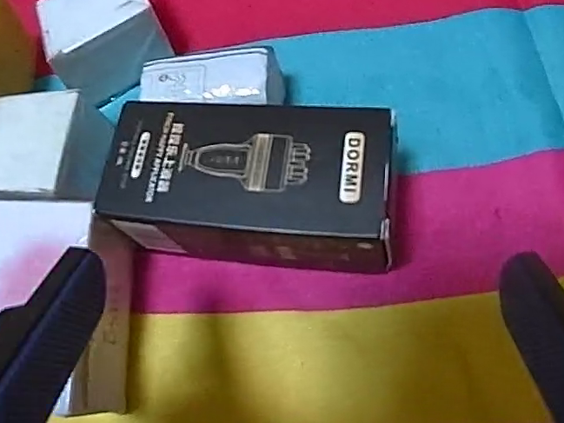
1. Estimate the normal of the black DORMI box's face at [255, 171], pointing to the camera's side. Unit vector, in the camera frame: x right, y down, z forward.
[-0.20, -0.28, -0.94]
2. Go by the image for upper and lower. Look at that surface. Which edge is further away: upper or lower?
The upper edge
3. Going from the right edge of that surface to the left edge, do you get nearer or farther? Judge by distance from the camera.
Farther
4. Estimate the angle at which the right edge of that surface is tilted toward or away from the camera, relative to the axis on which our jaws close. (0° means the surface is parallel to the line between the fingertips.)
Toward the camera by 10°
